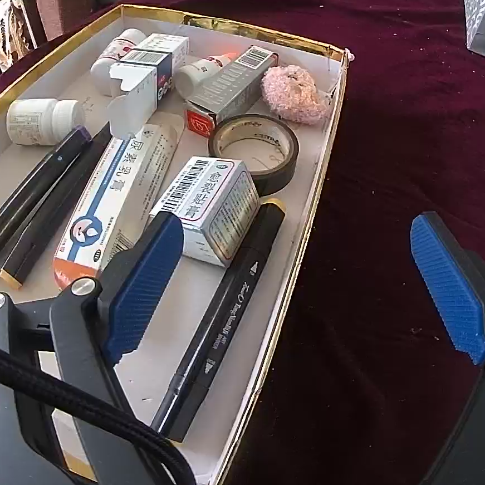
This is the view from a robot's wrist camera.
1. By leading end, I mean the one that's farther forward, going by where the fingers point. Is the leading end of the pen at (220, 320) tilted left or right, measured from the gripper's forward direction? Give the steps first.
Ends: upper (276, 199); lower (165, 437)
Axis, lower to upper (right, down, forward): (0.39, -0.82, 0.42)
Fingers: (0.13, -0.56, 0.82)
Result: right
